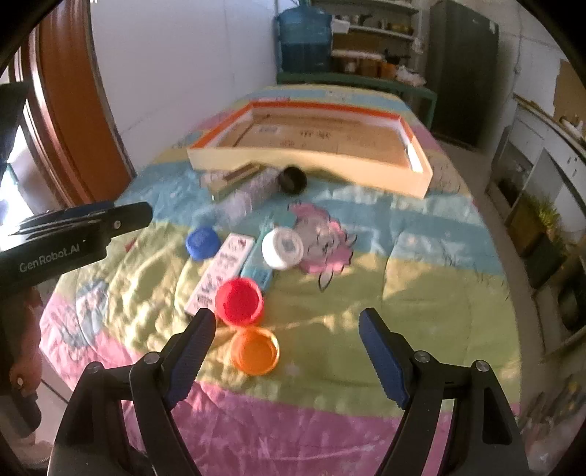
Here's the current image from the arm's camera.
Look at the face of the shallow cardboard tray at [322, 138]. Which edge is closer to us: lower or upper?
Lower
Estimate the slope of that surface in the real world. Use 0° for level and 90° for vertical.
1 degree
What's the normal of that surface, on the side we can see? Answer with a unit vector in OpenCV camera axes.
x=-0.02, y=-0.65, z=-0.76
